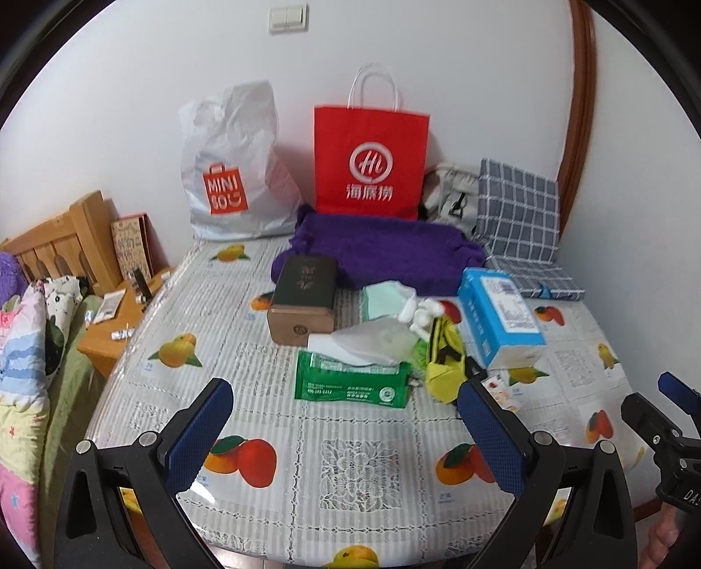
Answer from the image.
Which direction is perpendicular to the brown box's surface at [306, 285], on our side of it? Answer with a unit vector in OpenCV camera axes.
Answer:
(0.05, -0.77, -0.63)
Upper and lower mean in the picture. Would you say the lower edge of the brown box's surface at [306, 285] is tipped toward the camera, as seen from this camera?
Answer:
Yes.
